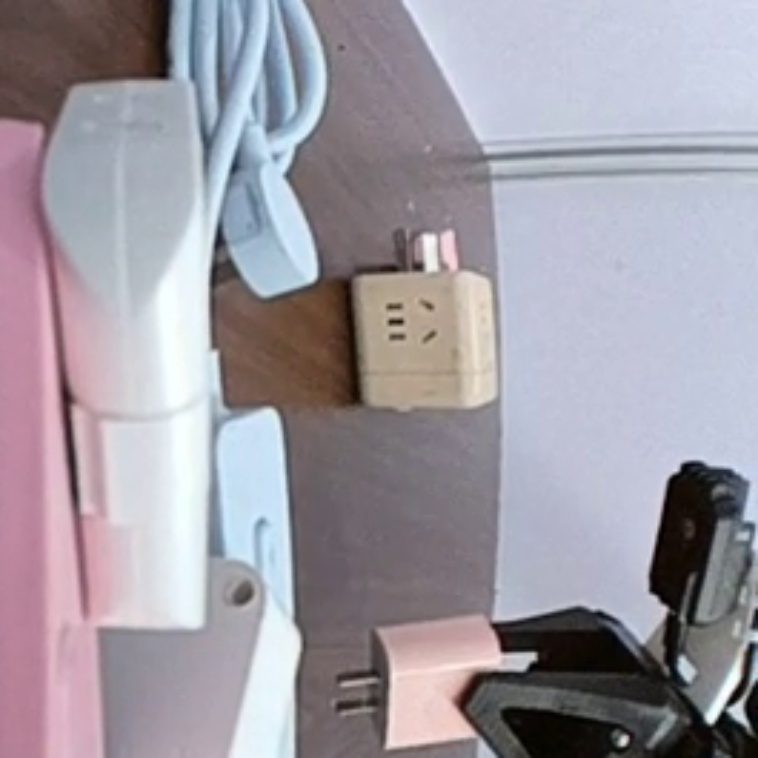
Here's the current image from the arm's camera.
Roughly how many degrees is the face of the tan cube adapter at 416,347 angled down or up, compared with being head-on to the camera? 0 degrees
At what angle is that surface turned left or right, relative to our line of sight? left by 12 degrees
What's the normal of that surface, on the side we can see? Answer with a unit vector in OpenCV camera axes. x=-0.25, y=0.03, z=-0.97
